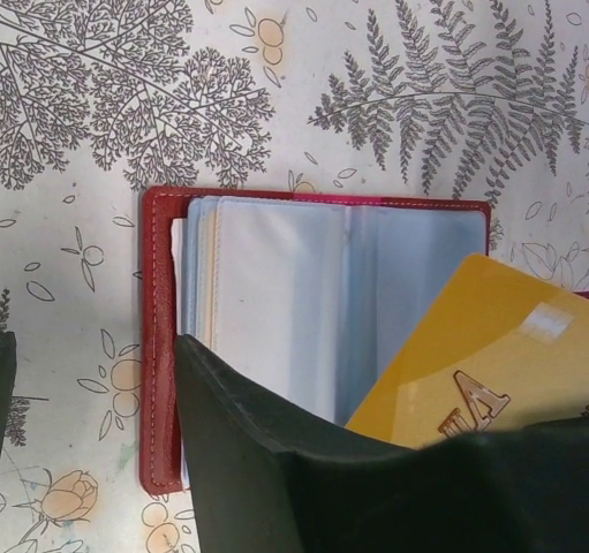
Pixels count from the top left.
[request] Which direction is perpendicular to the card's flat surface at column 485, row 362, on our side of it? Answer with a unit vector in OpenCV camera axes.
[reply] [-0.27, 0.17, -0.95]
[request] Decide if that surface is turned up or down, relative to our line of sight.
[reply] Down.
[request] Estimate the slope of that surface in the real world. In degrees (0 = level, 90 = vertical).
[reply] 56 deg.
